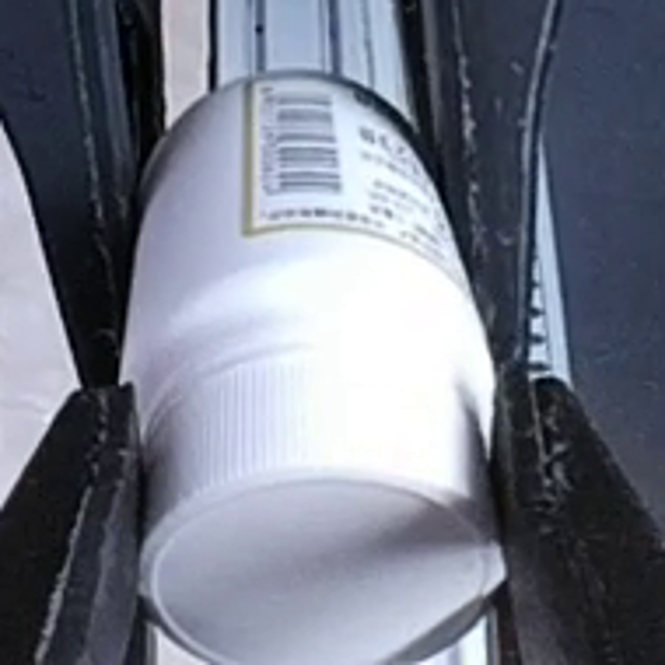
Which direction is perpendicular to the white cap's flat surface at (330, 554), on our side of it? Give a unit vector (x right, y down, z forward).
(0.04, 0.61, -0.79)
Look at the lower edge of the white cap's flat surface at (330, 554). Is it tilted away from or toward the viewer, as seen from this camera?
Away
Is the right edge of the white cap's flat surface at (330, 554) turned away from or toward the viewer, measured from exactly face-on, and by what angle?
3° away
